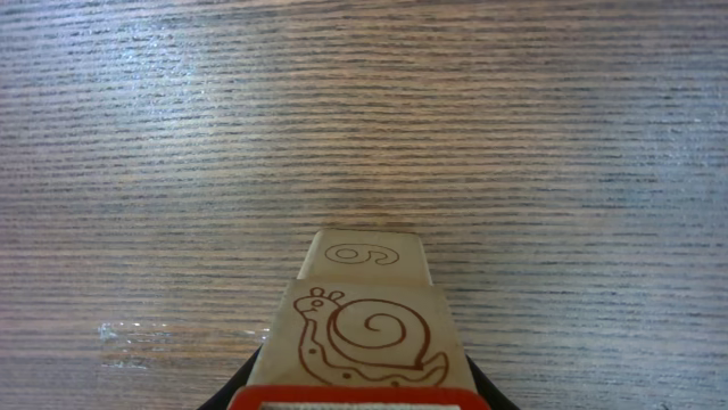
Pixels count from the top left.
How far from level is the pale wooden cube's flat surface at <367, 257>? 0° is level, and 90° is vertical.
89 degrees
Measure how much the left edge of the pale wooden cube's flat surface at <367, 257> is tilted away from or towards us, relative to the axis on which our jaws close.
Towards by 3 degrees
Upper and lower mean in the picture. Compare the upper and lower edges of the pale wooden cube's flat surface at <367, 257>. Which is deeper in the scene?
Upper
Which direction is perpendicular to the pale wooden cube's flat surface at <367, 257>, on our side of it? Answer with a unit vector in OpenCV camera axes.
(0.06, -0.94, -0.32)
